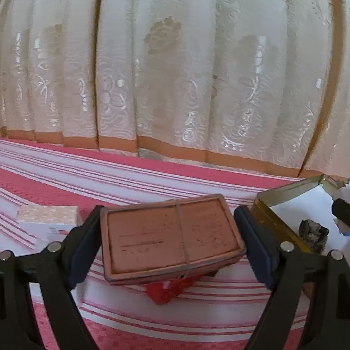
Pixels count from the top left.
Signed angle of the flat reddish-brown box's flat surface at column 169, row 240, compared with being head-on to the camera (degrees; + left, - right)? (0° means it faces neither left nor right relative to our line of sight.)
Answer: -7
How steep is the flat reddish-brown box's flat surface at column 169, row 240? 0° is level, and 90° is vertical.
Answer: 20°
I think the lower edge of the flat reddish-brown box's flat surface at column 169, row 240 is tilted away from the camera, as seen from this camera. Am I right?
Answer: No
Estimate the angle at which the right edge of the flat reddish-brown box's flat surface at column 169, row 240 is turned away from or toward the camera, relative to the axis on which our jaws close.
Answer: Away by 6°
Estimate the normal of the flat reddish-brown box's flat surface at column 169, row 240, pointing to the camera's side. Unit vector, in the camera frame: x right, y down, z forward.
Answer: (0.13, -0.62, -0.77)
